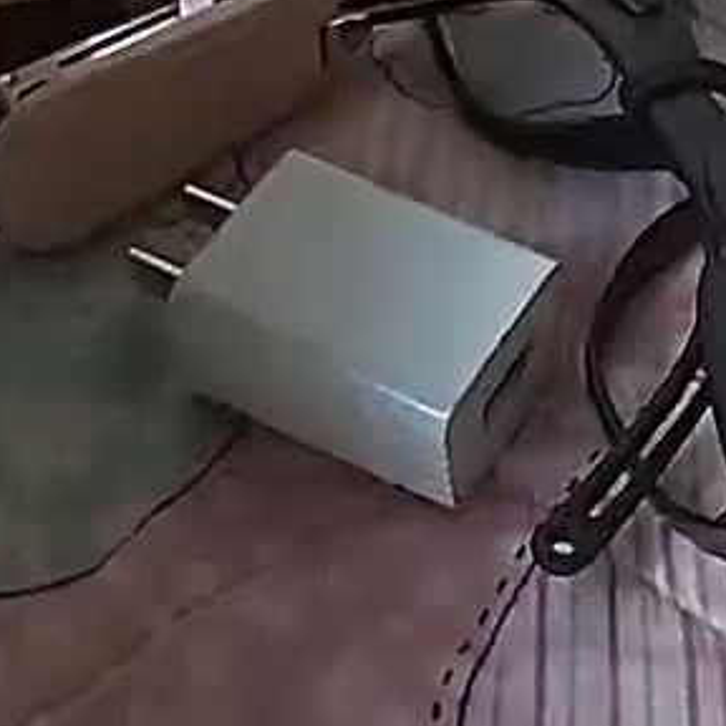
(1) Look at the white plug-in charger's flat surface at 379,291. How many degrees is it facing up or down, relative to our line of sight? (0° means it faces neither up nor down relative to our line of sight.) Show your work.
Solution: Normal (right, down, forward): [-0.12, -0.58, -0.80]
Result: Up by 38°
